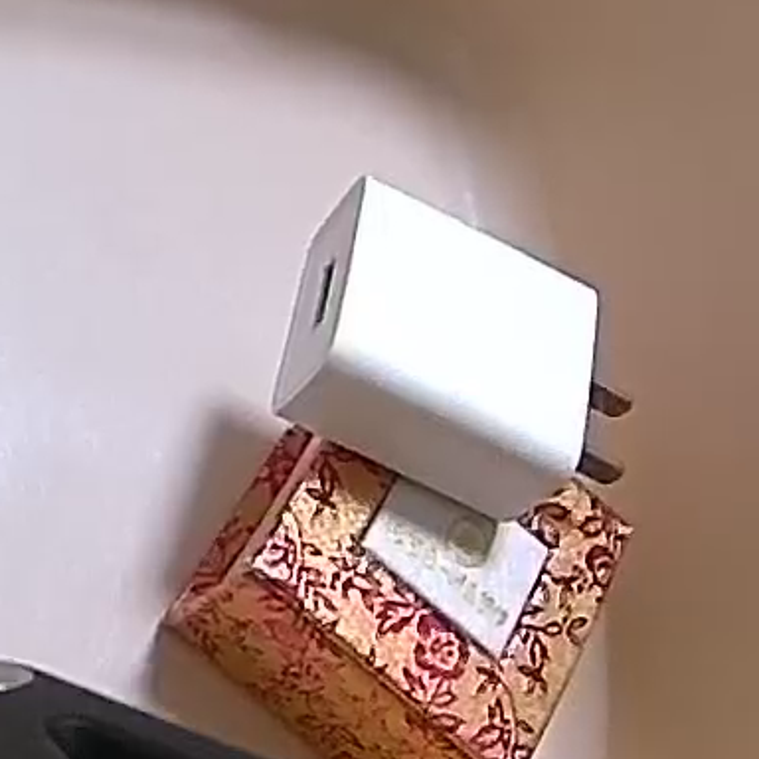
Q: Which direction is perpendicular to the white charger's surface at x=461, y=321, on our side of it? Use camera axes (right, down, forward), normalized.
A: [0.37, -0.45, -0.81]
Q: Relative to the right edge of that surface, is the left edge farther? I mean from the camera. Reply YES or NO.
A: NO
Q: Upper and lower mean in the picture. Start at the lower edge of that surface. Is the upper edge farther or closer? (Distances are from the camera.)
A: Farther.
